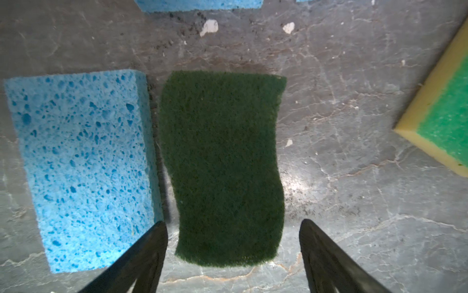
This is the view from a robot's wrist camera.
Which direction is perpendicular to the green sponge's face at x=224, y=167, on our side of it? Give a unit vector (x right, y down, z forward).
[0.02, 0.18, -0.98]
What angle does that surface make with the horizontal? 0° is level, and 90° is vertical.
1°
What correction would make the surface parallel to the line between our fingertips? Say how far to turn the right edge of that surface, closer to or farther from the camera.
0°
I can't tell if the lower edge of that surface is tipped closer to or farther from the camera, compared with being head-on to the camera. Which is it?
Farther
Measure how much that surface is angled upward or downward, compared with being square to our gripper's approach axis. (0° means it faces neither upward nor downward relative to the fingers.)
Up by 19°
